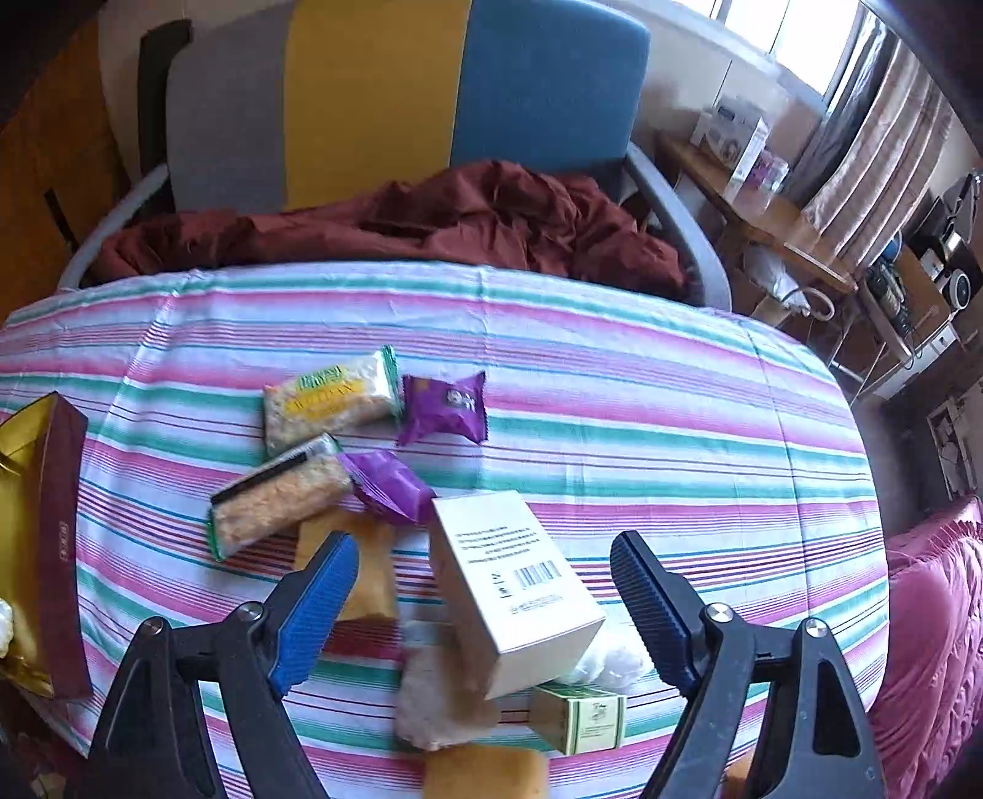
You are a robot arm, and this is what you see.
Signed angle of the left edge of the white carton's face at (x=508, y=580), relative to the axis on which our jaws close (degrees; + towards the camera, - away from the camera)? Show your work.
Normal (right, down, forward): x=0.08, y=-0.85, z=-0.51
Line between the fingertips: x=1.00, y=0.00, z=0.02
Result: 4
